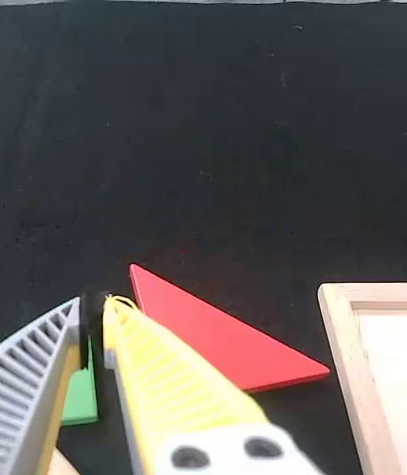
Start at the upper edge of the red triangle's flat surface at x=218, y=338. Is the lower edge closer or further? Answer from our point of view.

closer

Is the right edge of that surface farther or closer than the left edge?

farther

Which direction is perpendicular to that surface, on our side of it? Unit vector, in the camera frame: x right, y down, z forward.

[0.15, -0.55, -0.82]

